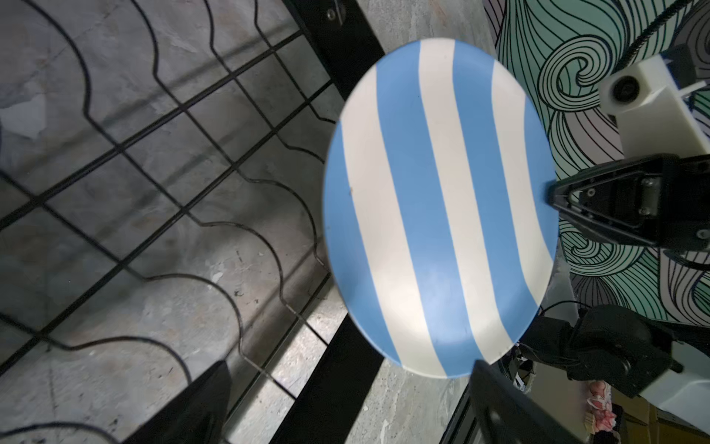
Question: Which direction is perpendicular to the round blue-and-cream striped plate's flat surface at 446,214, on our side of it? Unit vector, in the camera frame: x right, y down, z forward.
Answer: (0.40, 0.03, -0.91)

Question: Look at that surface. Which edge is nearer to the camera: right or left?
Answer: Left

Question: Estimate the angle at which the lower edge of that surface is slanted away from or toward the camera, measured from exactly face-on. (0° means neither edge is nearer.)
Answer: Away by 1 degree

